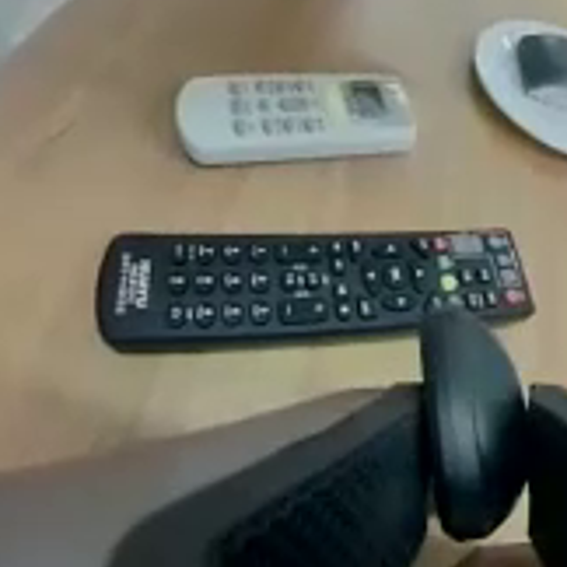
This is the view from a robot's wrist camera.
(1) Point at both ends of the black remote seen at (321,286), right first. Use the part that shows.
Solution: (528,262) and (99,300)
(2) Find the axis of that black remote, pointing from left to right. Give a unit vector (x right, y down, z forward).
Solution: [0.99, -0.07, 0.10]
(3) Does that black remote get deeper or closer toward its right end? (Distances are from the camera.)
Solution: Deeper
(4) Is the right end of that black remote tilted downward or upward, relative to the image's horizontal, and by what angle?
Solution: 5° upward
